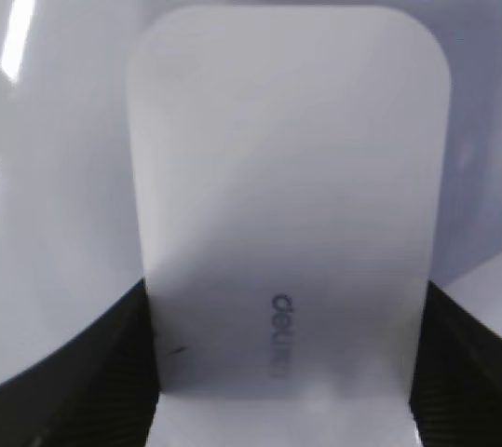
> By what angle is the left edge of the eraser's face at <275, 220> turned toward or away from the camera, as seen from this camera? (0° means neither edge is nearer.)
4° away.
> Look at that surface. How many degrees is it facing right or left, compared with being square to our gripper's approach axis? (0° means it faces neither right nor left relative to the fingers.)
4° left.
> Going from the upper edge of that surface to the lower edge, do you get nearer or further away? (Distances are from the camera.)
Further away.
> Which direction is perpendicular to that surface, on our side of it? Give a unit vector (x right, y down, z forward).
[-0.12, 0.34, -0.93]
